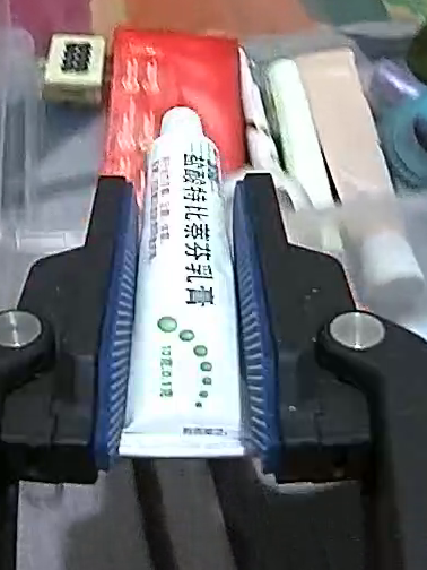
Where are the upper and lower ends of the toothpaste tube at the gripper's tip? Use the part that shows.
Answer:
(179,106) and (188,457)
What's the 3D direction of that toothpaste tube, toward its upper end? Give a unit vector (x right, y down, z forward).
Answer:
x=-0.05, y=-0.74, z=0.67
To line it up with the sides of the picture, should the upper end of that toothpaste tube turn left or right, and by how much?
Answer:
Turn it 1 degree right
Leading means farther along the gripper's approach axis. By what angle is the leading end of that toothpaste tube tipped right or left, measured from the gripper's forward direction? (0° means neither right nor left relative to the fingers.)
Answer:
1 degree left
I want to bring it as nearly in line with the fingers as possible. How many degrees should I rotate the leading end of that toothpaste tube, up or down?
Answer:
Turn it 11 degrees down
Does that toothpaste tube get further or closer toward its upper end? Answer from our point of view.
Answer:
Further
